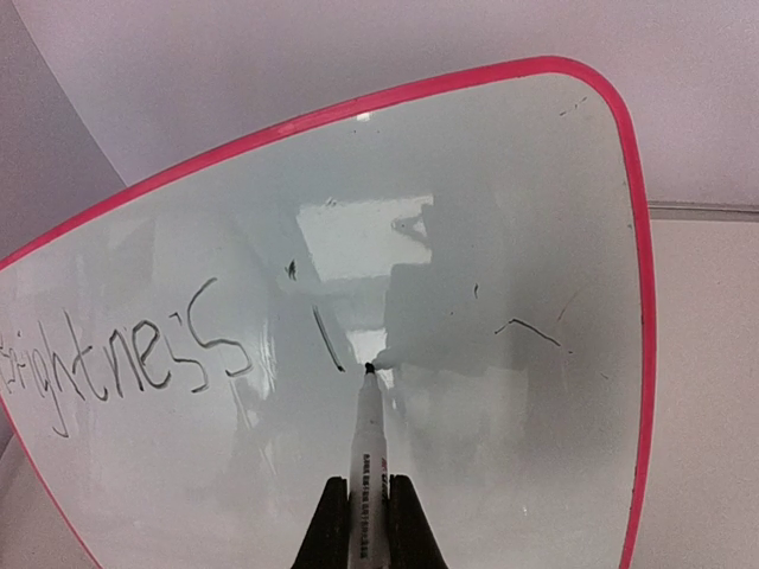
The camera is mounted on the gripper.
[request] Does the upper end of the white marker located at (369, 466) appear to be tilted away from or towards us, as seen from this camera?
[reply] away from us
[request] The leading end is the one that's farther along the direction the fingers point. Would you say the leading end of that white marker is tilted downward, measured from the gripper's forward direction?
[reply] yes
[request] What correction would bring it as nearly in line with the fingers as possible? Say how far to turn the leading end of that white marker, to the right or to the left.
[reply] turn it to the left by 1°
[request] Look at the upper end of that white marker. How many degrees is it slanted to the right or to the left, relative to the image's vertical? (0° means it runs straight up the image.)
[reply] to the right by 2°
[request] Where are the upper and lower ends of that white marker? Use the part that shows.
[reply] (371, 364) and (366, 568)
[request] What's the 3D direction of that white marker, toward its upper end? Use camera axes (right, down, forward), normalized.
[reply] x=-0.01, y=-0.21, z=0.98
